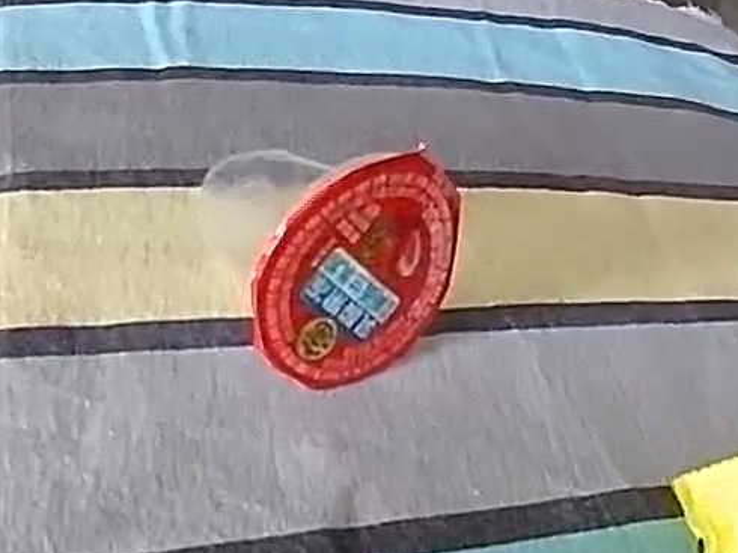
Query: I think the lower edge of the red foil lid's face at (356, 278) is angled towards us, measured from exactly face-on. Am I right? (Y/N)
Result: N
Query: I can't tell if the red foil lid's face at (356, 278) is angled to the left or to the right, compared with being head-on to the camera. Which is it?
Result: Right.
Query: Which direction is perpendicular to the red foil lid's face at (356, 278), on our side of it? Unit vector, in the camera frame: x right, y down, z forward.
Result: [0.59, 0.45, -0.67]
